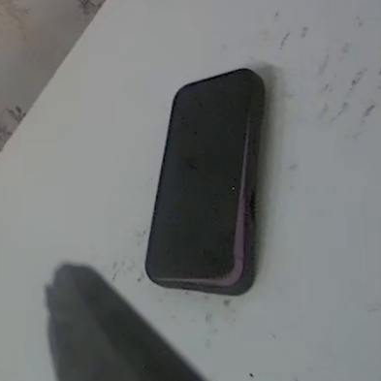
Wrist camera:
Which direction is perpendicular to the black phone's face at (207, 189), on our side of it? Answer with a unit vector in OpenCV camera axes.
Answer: x=-0.60, y=-0.45, z=-0.66
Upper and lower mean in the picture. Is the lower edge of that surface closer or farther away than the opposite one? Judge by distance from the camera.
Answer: closer
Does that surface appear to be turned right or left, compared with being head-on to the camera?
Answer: left
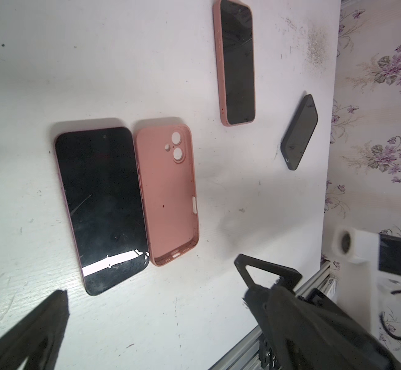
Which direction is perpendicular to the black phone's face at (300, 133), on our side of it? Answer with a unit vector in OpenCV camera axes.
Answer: x=0.68, y=0.11, z=-0.72
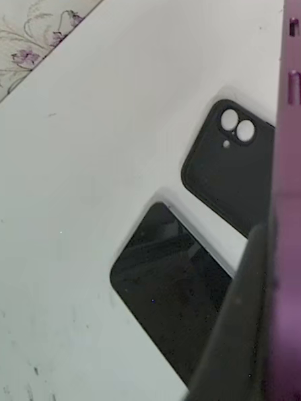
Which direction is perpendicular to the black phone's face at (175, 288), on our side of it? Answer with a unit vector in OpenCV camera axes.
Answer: x=-0.59, y=-0.02, z=-0.81
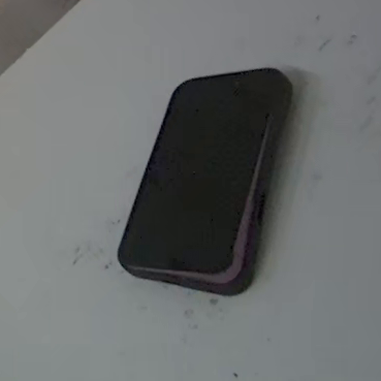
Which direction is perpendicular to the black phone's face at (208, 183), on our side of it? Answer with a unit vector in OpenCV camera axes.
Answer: x=-0.45, y=-0.58, z=-0.67
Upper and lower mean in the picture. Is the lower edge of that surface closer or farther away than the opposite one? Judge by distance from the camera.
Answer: closer
